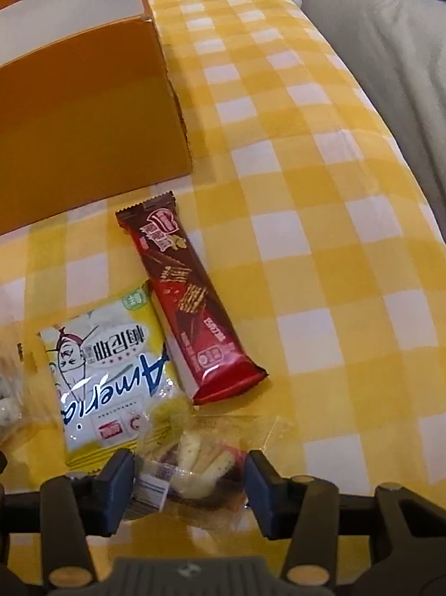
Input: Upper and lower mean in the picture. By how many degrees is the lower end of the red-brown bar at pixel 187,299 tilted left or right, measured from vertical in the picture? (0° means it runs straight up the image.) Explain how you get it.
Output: Ends: lower 231,398; upper 142,199
Result: right by 24 degrees
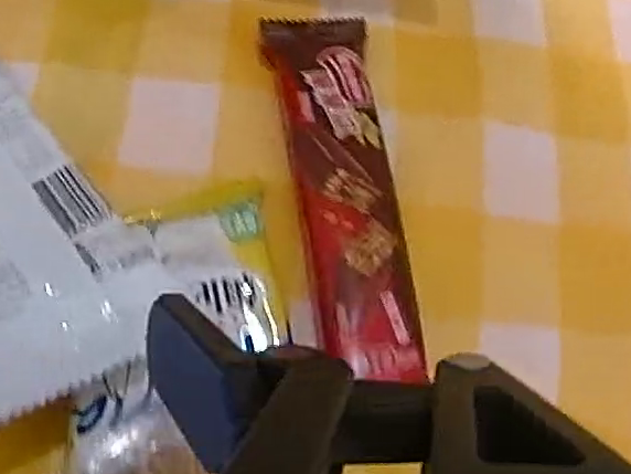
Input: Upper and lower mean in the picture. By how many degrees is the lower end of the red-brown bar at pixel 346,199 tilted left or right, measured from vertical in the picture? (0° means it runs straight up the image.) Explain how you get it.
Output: Ends: lower 370,392; upper 309,8
Result: right by 9 degrees
